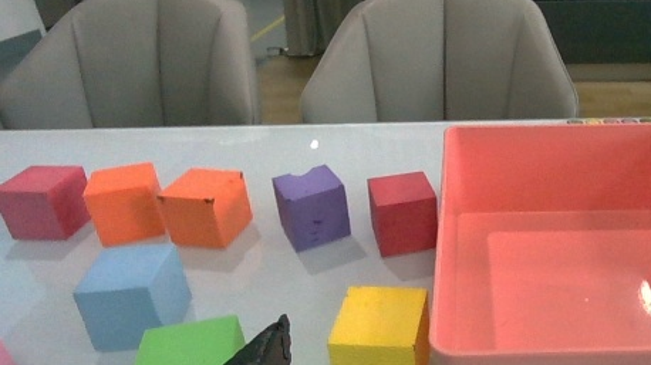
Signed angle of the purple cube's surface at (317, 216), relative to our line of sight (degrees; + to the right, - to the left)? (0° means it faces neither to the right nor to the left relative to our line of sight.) 20
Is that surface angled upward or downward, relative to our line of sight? downward
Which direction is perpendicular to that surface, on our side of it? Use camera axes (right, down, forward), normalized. (0.31, 0.44, -0.84)
